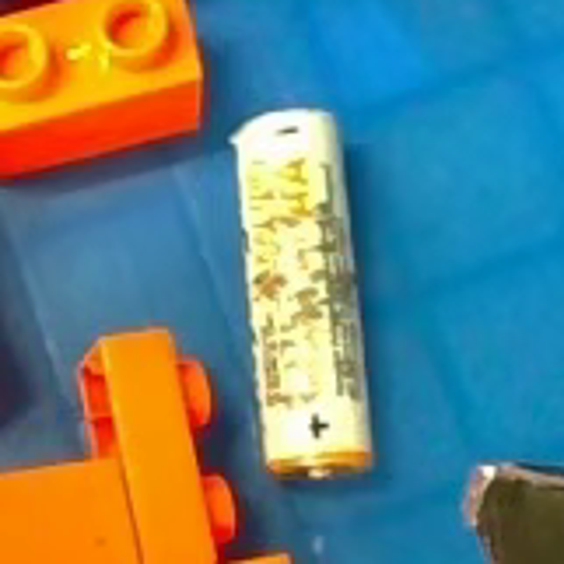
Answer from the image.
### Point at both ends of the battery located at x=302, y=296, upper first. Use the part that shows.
x=286, y=110 and x=318, y=478

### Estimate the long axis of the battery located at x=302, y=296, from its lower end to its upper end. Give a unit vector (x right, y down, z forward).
x=-0.10, y=-0.96, z=0.26

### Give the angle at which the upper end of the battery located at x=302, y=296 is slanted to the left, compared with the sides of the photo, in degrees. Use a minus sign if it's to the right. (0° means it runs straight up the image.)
5

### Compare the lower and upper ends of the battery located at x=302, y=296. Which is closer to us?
Lower.

